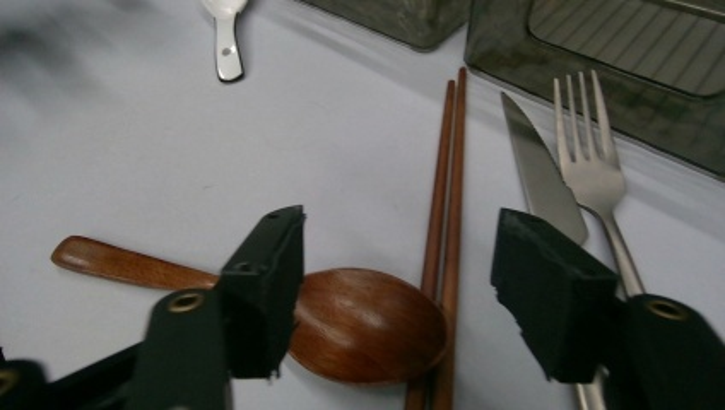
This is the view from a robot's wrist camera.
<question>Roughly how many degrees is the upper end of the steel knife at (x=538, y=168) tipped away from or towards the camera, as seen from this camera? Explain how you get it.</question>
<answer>Ends: upper (x=503, y=92); lower (x=575, y=247)
Axis, lower to upper (right, down, forward): (-0.07, -0.81, 0.58)
Result: away by 36 deg</answer>
